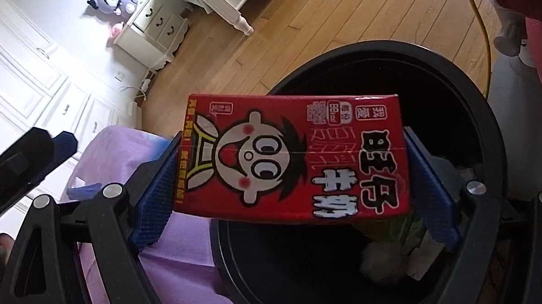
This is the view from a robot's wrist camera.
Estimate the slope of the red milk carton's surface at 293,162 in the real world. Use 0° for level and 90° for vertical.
41°.
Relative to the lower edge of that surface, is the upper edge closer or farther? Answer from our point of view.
Farther.
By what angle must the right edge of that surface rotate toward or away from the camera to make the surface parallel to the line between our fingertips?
Turn it away from the camera by 2°.
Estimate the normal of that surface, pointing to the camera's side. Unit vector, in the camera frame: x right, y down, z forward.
x=-0.10, y=-0.20, z=-0.97
